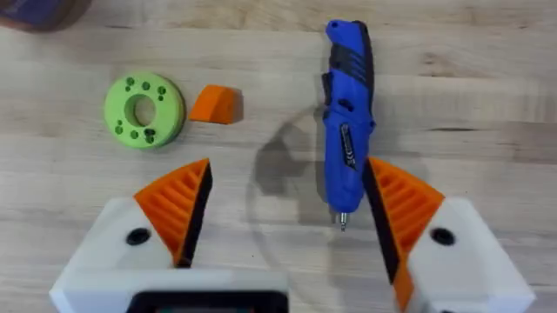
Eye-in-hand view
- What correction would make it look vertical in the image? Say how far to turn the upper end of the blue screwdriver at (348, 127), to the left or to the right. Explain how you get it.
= Ends: upper (351, 19); lower (344, 230)
Result: Turn it left by 2°.
